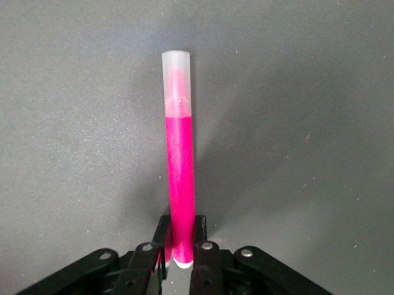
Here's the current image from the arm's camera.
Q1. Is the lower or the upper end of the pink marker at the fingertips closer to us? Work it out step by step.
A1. Ends: lower (x=184, y=268); upper (x=174, y=50)
Axis, upper to lower (right, down, forward): x=0.03, y=0.99, z=0.17
Result: Upper

